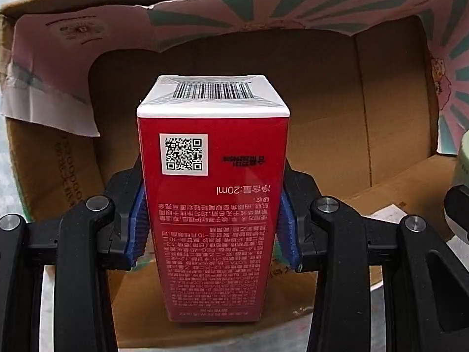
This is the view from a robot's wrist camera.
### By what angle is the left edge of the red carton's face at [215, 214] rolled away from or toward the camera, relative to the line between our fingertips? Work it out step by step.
Normal (right, down, forward): (0.10, 0.55, -0.83)
Line between the fingertips: (1.00, -0.01, 0.08)
Result: toward by 1 degree

